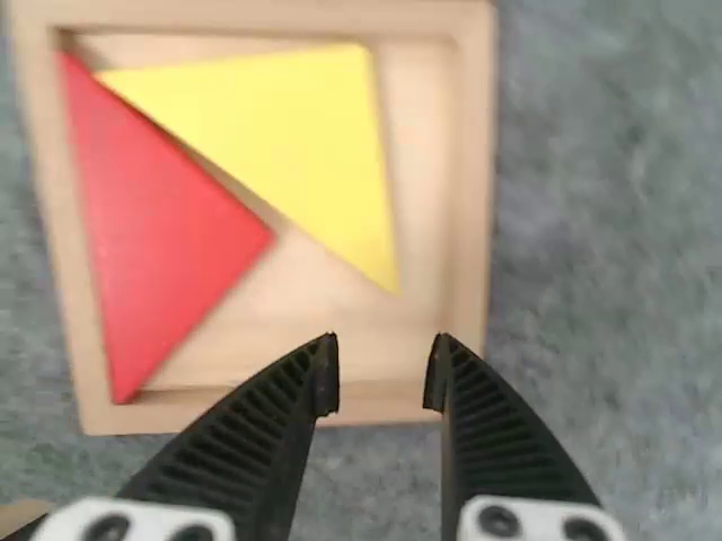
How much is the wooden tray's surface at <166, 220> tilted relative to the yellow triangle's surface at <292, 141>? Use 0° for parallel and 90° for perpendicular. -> 1°
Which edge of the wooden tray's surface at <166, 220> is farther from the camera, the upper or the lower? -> lower
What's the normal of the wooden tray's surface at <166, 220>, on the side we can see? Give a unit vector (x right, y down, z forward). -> (0.11, 0.25, -0.96)
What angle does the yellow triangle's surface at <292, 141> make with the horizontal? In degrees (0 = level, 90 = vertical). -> 1°
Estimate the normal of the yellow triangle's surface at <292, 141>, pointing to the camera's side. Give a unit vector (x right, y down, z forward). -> (0.09, 0.26, -0.96)
